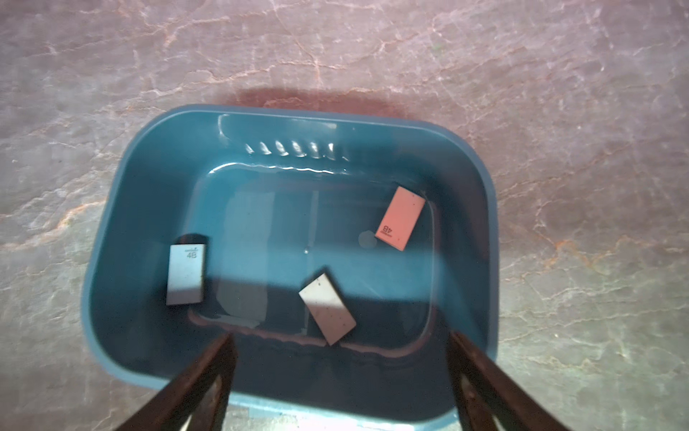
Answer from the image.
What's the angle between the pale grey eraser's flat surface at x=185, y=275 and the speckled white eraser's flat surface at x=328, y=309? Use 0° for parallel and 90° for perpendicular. 14 deg
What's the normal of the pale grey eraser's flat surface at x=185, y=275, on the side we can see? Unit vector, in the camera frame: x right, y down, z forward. [0.20, -0.18, -0.96]
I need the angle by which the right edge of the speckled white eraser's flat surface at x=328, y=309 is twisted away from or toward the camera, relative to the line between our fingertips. toward by 3 deg
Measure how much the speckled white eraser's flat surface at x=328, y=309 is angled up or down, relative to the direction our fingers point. up by 39 deg
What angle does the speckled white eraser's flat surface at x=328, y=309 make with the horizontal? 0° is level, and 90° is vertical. 1 deg
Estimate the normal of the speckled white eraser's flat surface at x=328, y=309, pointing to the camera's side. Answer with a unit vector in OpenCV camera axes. [-0.03, -0.20, -0.98]
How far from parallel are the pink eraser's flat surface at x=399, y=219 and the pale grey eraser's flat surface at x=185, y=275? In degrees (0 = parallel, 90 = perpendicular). 14 deg
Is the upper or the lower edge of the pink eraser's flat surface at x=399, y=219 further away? upper
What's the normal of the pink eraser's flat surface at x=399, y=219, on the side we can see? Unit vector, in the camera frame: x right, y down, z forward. [-0.05, -0.22, -0.98]
